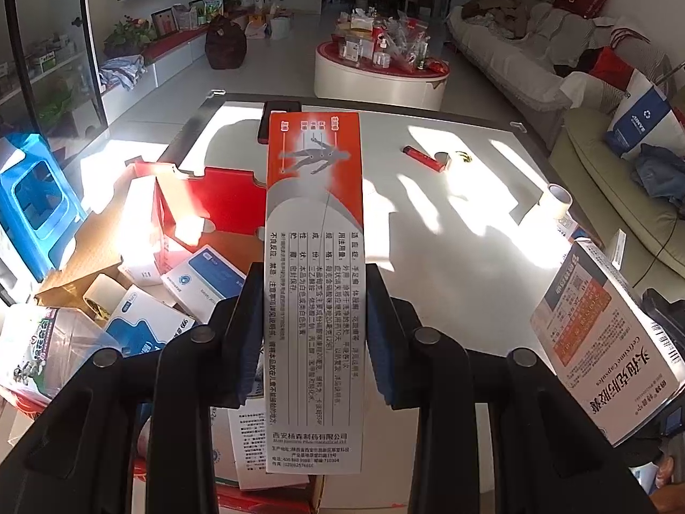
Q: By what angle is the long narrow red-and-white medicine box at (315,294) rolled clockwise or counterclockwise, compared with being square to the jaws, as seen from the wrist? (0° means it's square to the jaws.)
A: 1° CW.
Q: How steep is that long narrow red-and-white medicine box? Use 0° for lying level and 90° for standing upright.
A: 30°.
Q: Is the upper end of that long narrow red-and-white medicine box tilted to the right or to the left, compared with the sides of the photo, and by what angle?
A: 1° right.
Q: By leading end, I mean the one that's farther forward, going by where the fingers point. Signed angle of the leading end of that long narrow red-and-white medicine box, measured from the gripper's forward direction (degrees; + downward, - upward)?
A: -54
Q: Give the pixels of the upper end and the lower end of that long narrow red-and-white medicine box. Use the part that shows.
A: (317,111) and (312,473)
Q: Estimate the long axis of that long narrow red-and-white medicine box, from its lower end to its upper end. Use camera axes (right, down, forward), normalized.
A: x=-0.01, y=-0.99, z=0.15
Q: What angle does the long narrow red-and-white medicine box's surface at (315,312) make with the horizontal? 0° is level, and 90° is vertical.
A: 31°.
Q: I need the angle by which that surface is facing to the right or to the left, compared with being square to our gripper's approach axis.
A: 2° left.
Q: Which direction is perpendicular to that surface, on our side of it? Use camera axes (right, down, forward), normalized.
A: x=0.07, y=-0.14, z=-0.99
